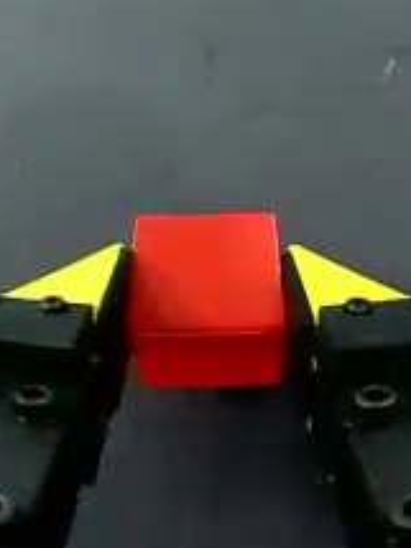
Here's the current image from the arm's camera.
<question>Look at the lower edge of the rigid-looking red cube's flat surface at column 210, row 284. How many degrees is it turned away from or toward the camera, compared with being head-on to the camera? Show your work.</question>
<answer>Normal (right, down, forward): x=0.01, y=-0.56, z=-0.83
Result: toward by 33 degrees</answer>
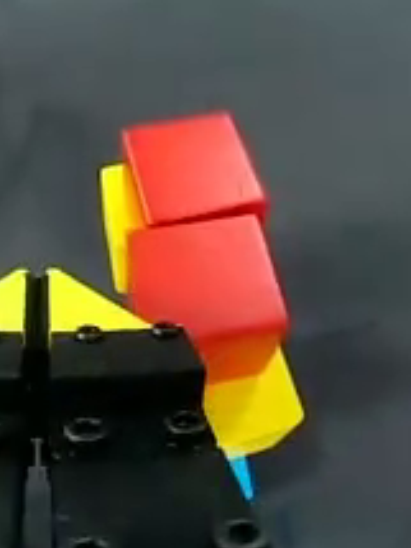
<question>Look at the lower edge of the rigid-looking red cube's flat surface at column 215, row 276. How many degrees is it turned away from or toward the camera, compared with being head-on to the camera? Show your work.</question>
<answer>Normal (right, down, forward): x=0.06, y=-0.47, z=-0.88
Result: toward by 28 degrees</answer>
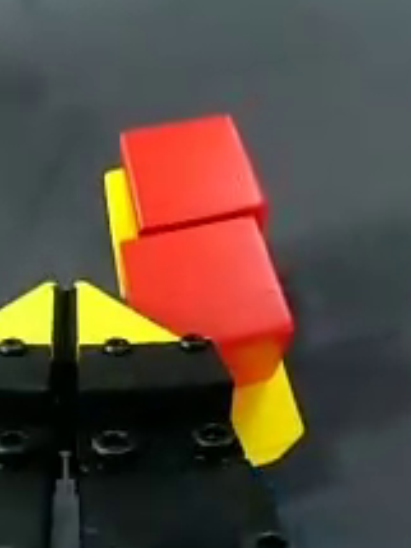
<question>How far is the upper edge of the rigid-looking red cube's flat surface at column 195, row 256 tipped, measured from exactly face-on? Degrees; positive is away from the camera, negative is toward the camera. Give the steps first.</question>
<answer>Normal (right, down, forward): x=-0.05, y=-0.65, z=-0.76
Result: 43</answer>
